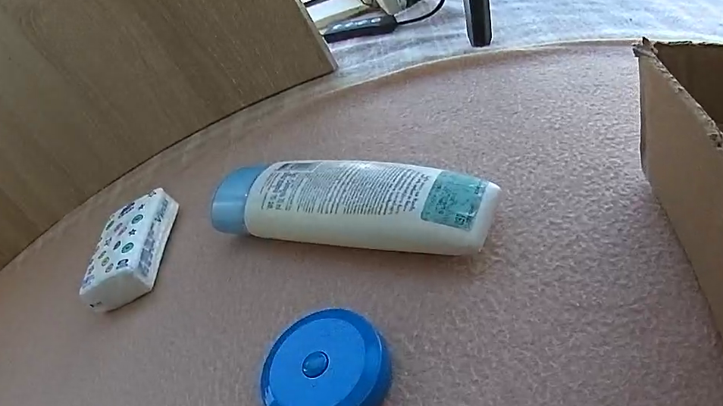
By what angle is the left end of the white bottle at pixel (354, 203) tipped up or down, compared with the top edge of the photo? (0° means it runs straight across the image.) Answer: 6 deg up.
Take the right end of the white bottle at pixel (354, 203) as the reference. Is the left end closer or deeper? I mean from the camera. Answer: Deeper.
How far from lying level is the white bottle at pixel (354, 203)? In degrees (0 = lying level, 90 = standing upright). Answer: 4 deg.
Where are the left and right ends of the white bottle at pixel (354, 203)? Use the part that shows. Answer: (211, 196) and (496, 226)
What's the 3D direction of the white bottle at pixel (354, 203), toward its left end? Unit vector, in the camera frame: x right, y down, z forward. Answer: (-0.85, -0.09, 0.53)
